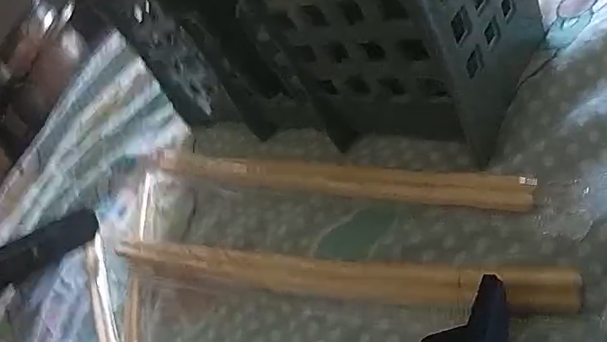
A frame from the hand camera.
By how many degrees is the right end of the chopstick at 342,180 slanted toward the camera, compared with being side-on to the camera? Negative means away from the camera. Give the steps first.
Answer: Ends: right 536,195; left 153,163
Axis, left to right (right, down, forward): [0.70, 0.05, -0.71]
Result: 49
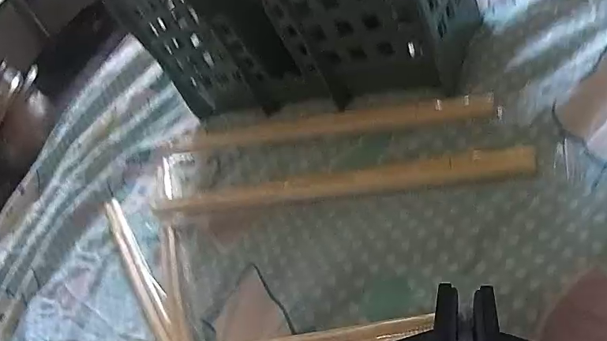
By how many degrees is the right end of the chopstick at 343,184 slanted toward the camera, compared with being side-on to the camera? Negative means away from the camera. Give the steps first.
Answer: Ends: right 536,158; left 153,211
Axis, left to right (right, down, forward): [0.82, -0.13, -0.55]
Result: 35
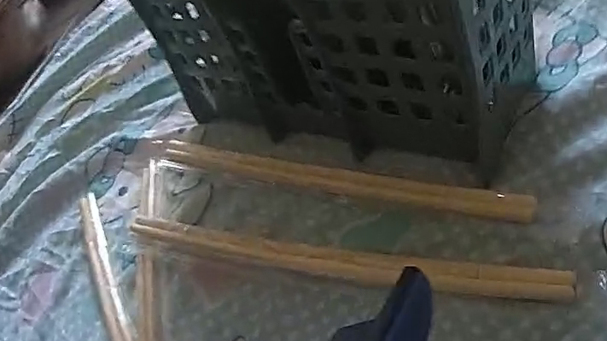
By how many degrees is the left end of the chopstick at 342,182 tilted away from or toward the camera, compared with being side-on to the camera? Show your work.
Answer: Ends: left 153,148; right 536,210
Axis, right to left (right, down, forward): [-0.79, -0.12, 0.61]
Result: away by 38°
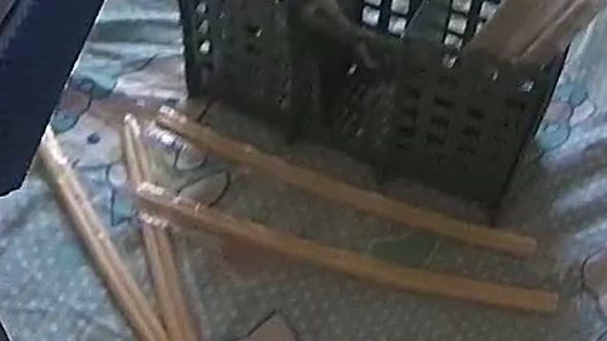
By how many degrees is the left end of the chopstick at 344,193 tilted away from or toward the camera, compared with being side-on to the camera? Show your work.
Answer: Ends: left 156,116; right 538,250
Axis, right to left (right, down, forward): [-0.91, -0.36, 0.22]
Result: away by 10°
